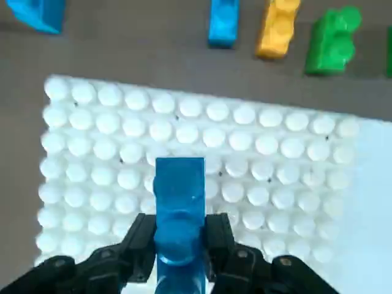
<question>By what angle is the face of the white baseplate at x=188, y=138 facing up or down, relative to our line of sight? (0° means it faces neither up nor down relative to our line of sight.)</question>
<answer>5° down</answer>
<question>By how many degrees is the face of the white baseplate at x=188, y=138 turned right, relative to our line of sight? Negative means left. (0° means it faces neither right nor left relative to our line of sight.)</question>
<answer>-2</answer>
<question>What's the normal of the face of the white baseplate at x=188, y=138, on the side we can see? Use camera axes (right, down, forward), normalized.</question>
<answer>x=-0.01, y=0.12, z=-0.99</answer>
